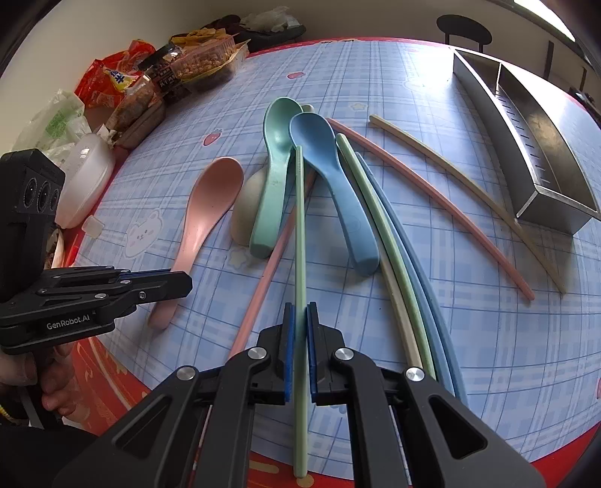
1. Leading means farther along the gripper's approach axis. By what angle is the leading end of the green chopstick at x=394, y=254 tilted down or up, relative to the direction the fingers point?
Up by 49 degrees.
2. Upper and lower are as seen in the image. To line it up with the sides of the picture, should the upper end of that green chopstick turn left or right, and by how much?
Turn it right by 20 degrees.
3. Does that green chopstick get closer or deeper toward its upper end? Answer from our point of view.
Deeper.
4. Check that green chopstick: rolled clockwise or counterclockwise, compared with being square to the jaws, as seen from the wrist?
Counterclockwise.
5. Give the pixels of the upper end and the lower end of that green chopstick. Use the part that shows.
x=338, y=133 and x=430, y=380
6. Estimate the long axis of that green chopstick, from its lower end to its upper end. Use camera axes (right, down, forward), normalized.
[-0.20, -0.87, 0.44]
